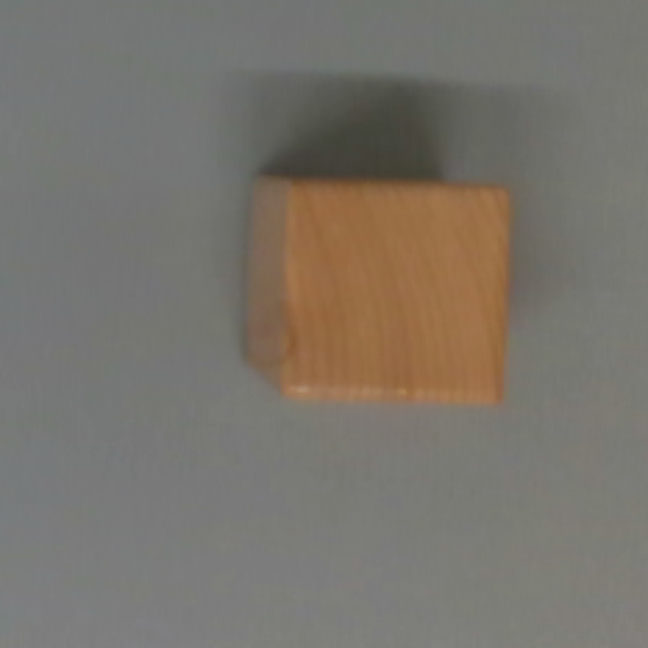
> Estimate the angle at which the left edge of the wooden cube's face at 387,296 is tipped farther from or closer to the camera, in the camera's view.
13° closer.
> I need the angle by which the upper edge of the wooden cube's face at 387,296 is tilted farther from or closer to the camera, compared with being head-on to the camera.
6° closer.
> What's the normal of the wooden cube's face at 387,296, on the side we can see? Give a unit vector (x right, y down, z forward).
(0.19, 0.12, -0.97)
